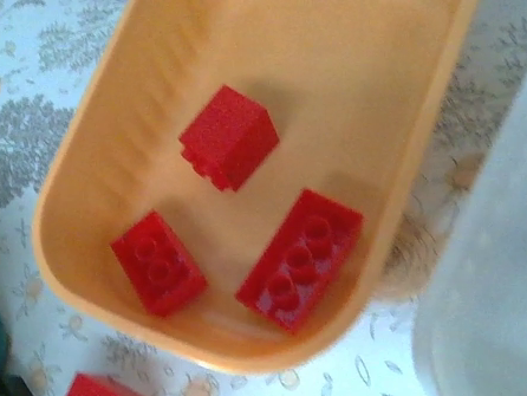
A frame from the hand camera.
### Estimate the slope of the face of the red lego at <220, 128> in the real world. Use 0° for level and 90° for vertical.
2 degrees

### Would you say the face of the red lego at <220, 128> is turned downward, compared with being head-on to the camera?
nope

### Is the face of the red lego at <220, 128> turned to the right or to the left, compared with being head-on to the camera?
left

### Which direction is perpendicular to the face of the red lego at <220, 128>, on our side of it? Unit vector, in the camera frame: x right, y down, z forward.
x=-0.23, y=-0.43, z=-0.87

